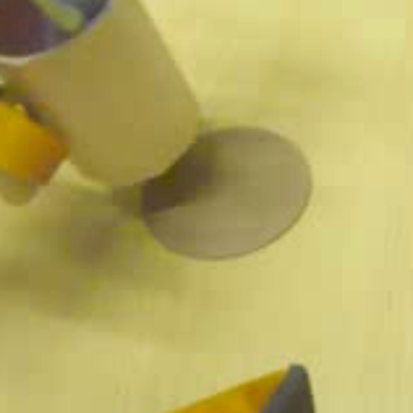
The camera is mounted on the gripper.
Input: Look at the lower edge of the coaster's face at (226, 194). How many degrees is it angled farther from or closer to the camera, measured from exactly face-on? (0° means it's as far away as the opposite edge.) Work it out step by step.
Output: Normal (right, down, forward): (-0.30, -0.58, -0.75)
Result: 38 degrees closer
